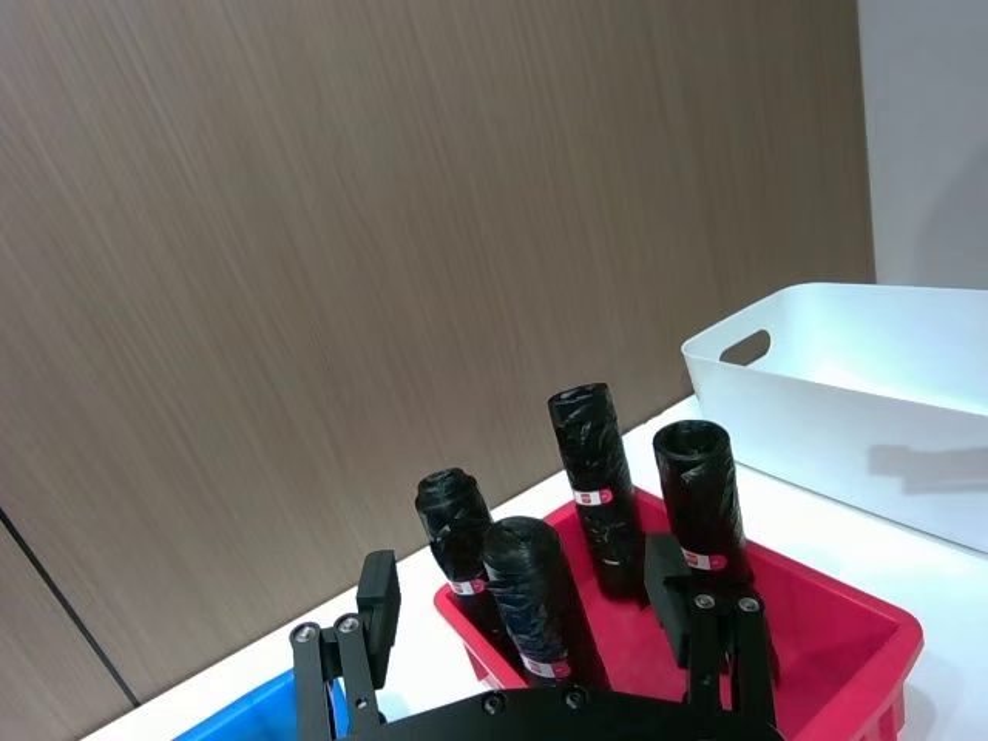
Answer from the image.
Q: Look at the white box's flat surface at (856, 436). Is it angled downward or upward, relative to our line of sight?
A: down
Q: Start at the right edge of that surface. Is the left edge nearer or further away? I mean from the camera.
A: further away
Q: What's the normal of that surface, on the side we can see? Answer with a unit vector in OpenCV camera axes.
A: (-0.80, 0.49, -0.33)
